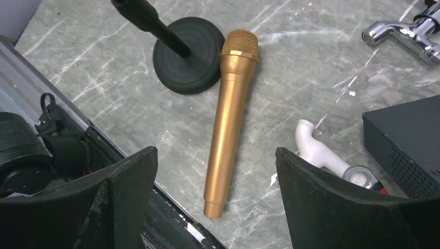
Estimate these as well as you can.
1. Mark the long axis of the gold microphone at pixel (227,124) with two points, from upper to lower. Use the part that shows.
(244,30) and (210,218)
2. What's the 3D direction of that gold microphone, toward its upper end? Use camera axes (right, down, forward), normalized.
(0.18, -0.98, -0.05)
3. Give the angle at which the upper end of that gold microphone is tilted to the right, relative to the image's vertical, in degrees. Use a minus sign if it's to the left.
10
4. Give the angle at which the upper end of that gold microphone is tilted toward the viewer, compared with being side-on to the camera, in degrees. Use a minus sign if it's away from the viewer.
3
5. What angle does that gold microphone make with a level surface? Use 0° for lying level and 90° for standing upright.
3°.
